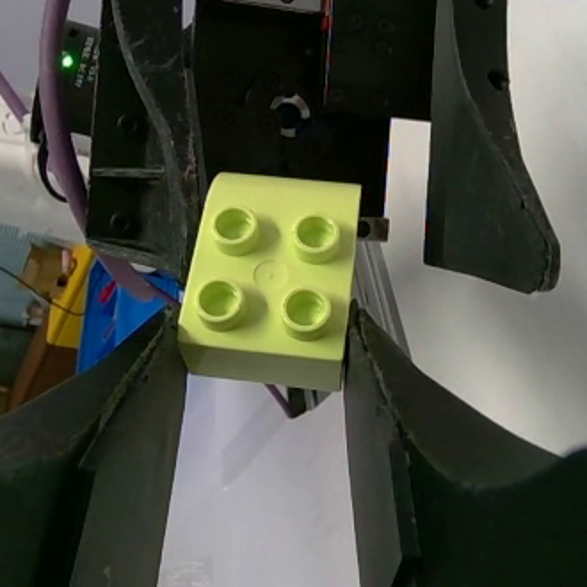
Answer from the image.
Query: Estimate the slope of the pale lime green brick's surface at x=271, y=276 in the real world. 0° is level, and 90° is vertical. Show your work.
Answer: Normal (right, down, forward): [0.01, -0.37, -0.93]
Up: [-0.88, -0.22, -0.43]
Result: 62 deg
